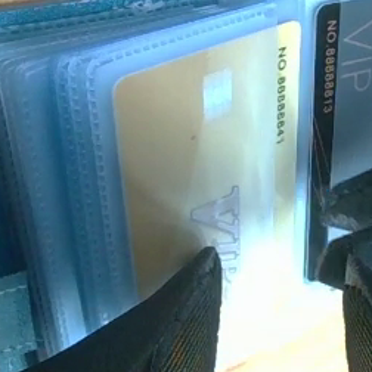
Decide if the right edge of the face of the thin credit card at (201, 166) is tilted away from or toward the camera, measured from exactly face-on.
away
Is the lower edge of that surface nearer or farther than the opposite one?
farther
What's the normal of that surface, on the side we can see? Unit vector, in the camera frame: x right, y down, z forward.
(0.61, 0.39, -0.69)
